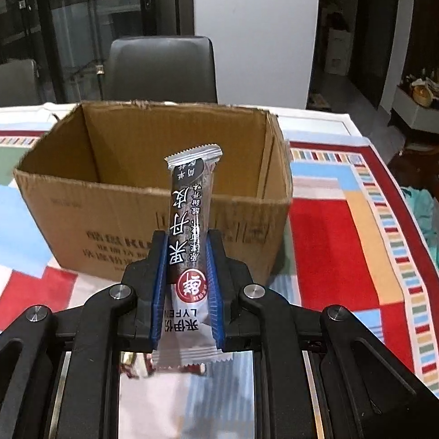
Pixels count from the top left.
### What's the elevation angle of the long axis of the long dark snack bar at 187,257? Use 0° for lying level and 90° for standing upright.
13 degrees

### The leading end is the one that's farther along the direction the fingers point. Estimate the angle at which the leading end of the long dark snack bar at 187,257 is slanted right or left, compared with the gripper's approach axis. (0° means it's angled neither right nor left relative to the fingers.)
right by 1 degree

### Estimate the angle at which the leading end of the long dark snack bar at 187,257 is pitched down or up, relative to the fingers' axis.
up by 35 degrees

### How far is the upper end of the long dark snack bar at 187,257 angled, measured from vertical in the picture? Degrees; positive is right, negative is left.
1

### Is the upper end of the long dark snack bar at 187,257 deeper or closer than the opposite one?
deeper

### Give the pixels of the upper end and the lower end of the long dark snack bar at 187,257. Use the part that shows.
188,143 and 185,368

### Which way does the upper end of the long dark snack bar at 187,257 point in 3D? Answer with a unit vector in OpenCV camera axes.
[-0.05, -0.88, 0.48]

